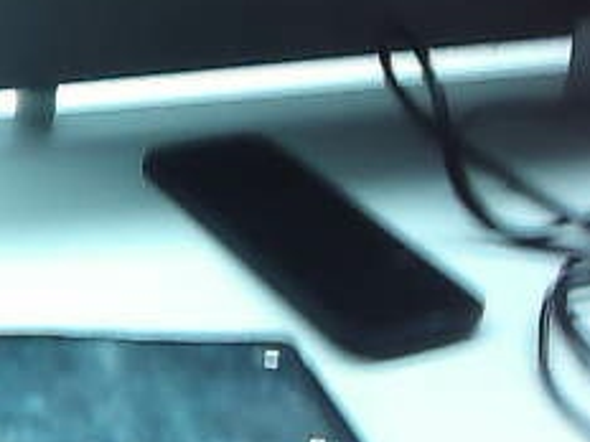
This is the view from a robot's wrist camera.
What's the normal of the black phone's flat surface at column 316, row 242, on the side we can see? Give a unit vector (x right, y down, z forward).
[0.18, -0.83, -0.52]
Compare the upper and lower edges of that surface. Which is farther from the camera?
The upper edge.
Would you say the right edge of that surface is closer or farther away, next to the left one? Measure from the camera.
Farther away.
